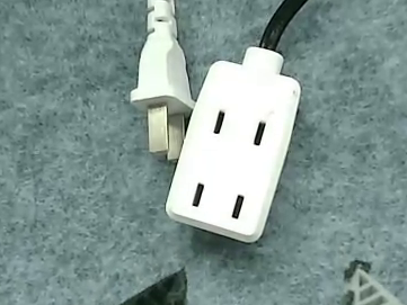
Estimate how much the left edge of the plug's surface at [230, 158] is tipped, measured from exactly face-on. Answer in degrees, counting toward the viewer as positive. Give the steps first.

Normal (right, down, forward): (-0.12, -0.12, -0.99)
Result: -4

